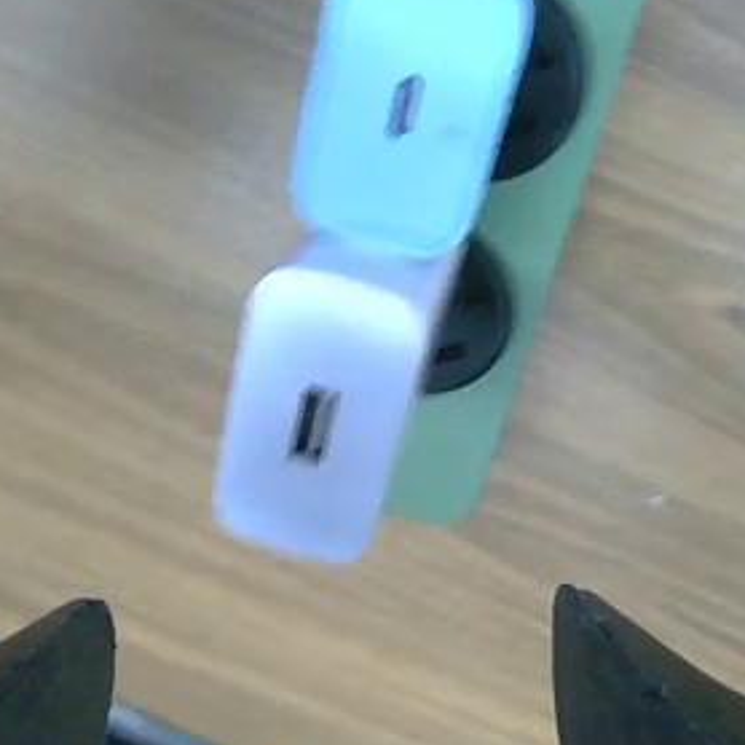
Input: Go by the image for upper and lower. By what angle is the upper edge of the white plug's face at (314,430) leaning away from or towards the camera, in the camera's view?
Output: Towards by 24°
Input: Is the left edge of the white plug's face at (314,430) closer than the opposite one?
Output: No
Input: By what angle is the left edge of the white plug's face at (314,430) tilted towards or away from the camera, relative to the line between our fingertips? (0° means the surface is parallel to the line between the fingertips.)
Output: Away by 9°
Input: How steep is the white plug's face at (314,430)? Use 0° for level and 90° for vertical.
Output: 2°
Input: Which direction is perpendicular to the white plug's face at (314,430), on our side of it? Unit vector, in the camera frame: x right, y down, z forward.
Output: (-0.16, 0.35, -0.92)
